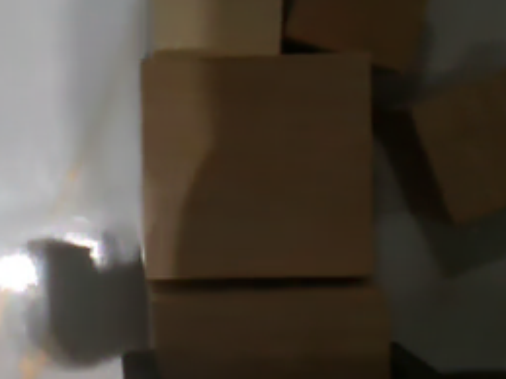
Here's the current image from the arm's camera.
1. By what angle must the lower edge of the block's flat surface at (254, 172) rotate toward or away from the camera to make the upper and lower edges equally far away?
Turn it away from the camera by 1°.
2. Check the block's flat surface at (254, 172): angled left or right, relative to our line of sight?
Right.
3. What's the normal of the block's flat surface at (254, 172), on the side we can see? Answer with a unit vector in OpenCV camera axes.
[0.15, 0.01, -0.99]
